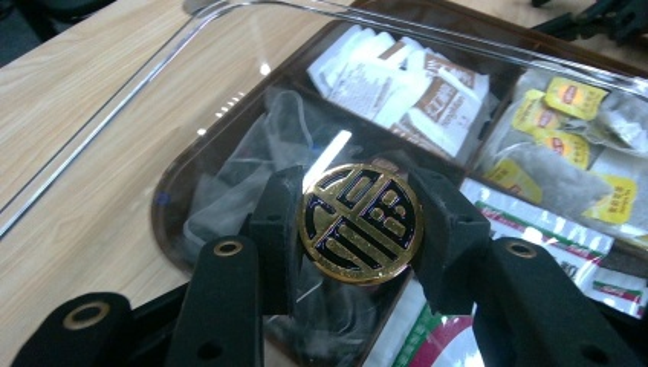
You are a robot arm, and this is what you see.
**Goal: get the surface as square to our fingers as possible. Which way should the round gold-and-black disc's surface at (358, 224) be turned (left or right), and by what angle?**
turn it 5° right

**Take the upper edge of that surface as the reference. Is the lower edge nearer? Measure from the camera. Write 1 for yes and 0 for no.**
1

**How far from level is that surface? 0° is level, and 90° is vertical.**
9°

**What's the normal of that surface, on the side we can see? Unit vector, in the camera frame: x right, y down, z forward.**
[-0.07, -0.37, -0.93]

